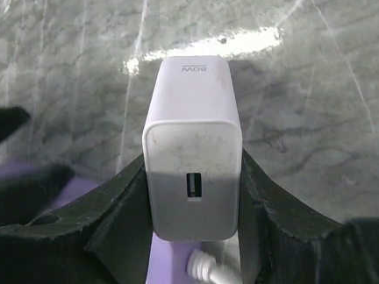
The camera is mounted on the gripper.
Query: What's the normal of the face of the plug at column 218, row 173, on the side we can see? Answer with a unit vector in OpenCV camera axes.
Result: (-0.06, 0.53, -0.84)
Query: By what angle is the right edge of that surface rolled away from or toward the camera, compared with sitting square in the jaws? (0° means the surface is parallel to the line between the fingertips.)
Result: 0 degrees
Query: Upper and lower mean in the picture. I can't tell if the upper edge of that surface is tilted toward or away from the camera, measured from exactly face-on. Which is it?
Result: Toward
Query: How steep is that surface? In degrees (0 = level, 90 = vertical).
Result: 31 degrees
